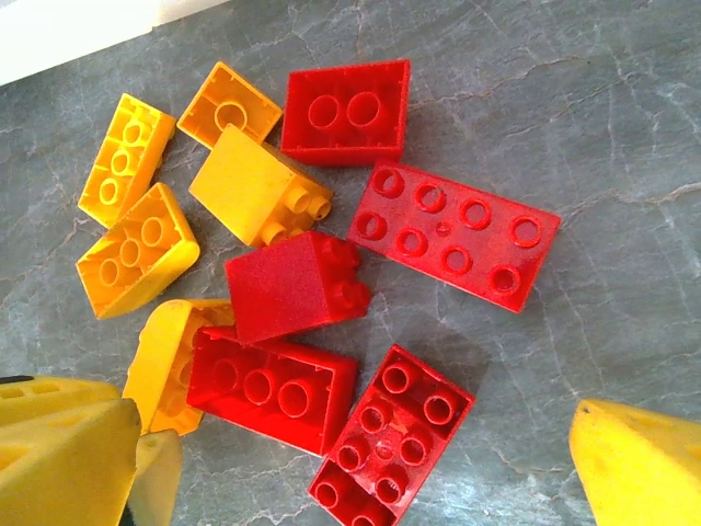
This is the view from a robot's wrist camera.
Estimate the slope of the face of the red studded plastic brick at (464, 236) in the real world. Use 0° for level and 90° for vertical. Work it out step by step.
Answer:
Normal (right, down, forward): (-0.43, -0.08, -0.90)
Up: (-0.41, -0.06, -0.91)
Result: 2°.
